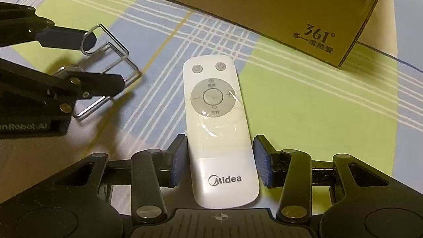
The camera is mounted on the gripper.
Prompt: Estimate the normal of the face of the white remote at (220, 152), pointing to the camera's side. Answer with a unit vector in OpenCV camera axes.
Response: x=-0.03, y=-0.42, z=-0.91

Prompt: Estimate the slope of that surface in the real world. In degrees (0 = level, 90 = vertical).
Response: 1°

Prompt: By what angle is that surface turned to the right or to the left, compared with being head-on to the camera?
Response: 0°

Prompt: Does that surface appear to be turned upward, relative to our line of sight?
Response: Yes

